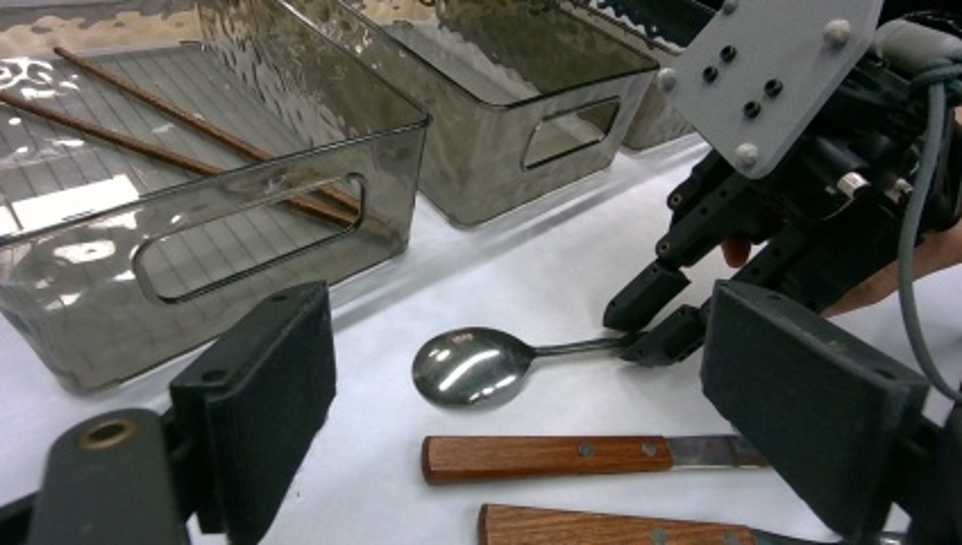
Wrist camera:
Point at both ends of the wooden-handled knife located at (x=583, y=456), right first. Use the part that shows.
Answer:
(x=763, y=451) and (x=422, y=460)
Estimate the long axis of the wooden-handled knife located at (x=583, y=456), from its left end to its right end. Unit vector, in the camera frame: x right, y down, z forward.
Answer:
[0.97, 0.07, 0.24]
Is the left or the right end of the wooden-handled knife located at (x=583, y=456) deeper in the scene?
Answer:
The right end.
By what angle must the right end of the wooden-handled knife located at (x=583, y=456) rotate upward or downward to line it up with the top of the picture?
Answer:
Turn it downward by 1 degree.
